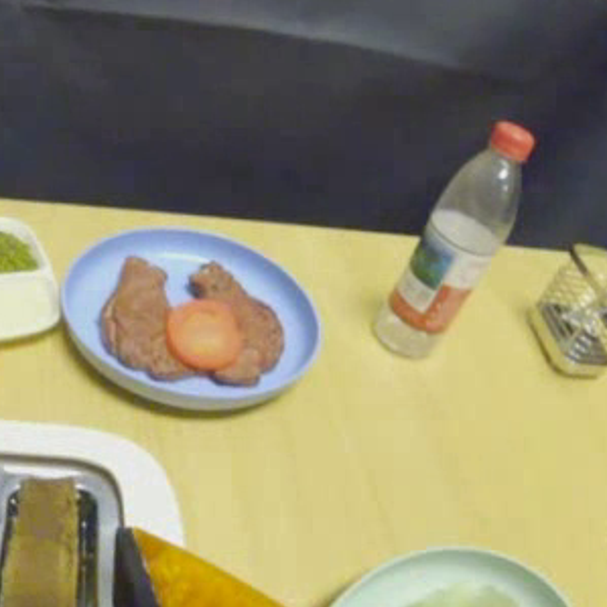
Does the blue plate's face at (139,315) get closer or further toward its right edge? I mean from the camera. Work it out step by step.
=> Normal (right, down, forward): x=0.32, y=-0.70, z=-0.63
Result: further
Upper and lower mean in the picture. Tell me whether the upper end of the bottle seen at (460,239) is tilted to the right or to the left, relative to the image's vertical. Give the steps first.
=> Ends: upper (517,125); lower (391,350)
Result: right
